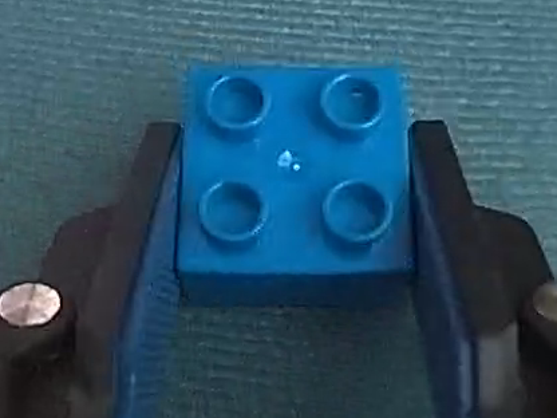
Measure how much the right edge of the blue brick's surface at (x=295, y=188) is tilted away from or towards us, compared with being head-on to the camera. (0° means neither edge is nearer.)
1° away from us
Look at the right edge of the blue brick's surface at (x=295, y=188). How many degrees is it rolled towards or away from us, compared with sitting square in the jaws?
0°
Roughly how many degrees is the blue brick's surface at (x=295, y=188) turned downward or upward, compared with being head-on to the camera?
17° upward
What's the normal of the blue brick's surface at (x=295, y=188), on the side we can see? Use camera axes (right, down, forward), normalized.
x=0.00, y=-0.26, z=-0.96
